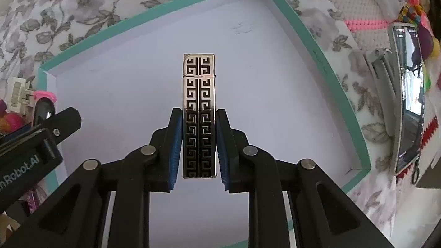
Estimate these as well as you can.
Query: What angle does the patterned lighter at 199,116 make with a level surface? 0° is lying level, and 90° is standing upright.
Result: 4°
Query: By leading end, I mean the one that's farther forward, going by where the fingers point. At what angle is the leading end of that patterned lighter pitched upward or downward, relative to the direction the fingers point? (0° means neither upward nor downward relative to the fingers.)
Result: Up by 55°
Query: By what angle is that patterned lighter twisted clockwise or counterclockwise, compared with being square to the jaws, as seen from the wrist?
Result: 0°
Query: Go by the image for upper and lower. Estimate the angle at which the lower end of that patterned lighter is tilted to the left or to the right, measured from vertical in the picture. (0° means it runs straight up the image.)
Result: 0°
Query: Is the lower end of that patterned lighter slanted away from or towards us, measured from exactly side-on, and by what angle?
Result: Towards by 5°
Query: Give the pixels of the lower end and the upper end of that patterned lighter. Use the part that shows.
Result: 199,178 and 198,53
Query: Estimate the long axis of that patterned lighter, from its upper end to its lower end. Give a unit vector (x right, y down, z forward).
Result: [0.03, 1.00, -0.04]
